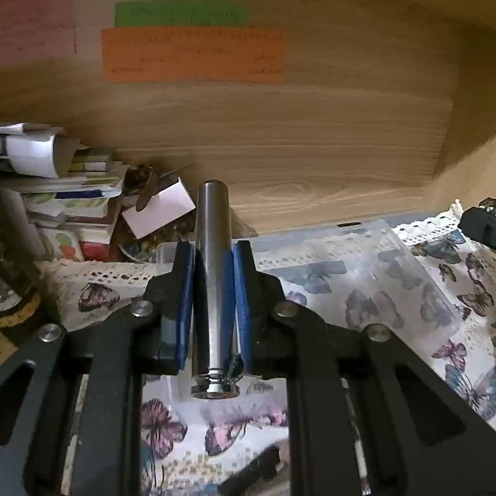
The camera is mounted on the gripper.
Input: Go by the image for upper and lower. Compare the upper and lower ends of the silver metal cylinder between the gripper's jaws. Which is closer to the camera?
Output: lower
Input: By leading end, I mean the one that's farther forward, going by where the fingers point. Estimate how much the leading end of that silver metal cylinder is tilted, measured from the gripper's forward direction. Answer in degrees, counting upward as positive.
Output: 25
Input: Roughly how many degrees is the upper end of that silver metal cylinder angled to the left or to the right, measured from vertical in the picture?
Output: 1 degree right
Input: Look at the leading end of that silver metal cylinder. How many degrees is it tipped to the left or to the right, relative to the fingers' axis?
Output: 1 degree right
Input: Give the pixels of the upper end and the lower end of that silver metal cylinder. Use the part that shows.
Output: (214, 180) and (212, 398)
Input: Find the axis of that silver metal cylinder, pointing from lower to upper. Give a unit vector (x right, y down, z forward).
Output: x=-0.07, y=-0.81, z=0.58
